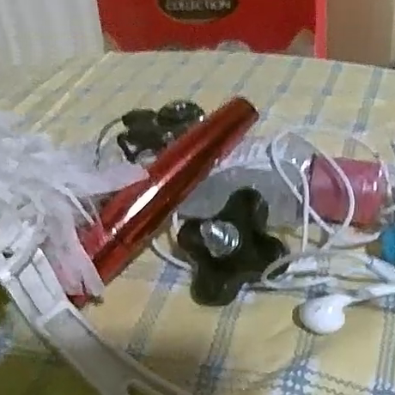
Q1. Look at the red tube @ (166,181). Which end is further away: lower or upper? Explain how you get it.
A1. Ends: lower (89,267); upper (249,101)
Axis, upper to lower (right, down, forward): (-0.66, 0.71, -0.26)
Result: upper

